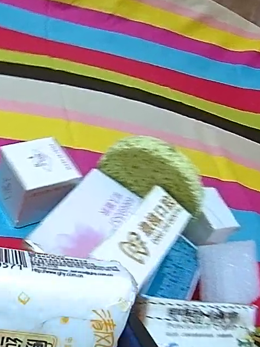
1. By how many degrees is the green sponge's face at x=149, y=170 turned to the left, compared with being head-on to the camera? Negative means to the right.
25
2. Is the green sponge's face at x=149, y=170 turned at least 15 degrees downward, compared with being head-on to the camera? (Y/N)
Y
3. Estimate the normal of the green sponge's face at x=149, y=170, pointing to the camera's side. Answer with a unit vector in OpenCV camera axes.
x=-0.41, y=0.52, z=-0.75
